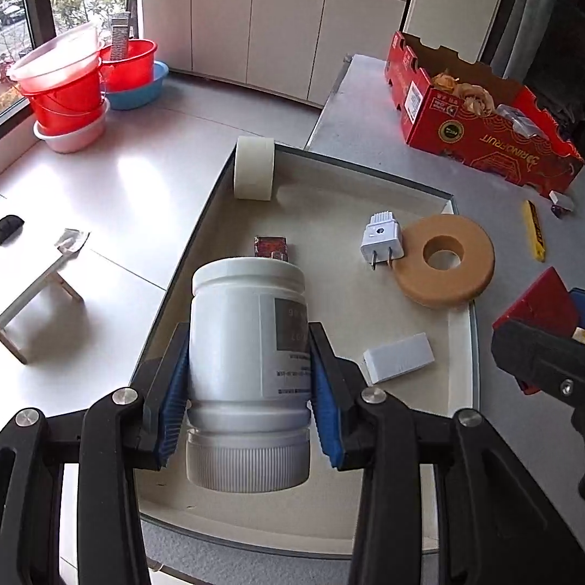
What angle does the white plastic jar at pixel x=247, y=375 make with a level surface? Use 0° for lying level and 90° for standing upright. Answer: 11 degrees
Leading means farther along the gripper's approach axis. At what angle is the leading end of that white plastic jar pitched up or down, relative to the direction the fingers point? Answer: up by 50 degrees
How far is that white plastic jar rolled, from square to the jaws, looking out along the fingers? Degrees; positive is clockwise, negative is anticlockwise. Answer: 1
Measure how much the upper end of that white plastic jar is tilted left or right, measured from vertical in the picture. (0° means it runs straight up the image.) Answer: 0 degrees
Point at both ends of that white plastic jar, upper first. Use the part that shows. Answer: x=248, y=257 and x=246, y=492
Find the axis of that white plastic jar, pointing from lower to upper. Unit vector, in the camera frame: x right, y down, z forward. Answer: x=-0.04, y=-0.96, z=0.29
